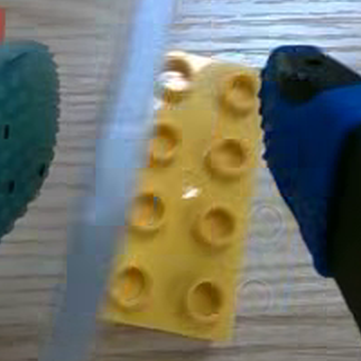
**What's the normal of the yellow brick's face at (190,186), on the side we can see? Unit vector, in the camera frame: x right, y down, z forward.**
[0.15, -0.20, -0.97]

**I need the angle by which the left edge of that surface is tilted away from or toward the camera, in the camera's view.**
10 degrees toward the camera.

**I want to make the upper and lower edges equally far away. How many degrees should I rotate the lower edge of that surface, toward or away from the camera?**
Turn it 11 degrees away from the camera.

